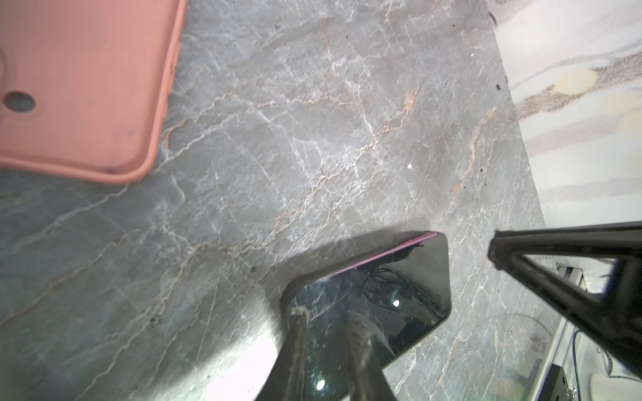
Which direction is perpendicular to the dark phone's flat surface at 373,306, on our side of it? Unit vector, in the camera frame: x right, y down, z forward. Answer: [0.46, -0.05, -0.88]
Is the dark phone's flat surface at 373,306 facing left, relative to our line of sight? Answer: No
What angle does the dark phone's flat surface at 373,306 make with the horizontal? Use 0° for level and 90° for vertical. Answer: 3°
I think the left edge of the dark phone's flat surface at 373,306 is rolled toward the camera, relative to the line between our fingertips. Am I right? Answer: Yes
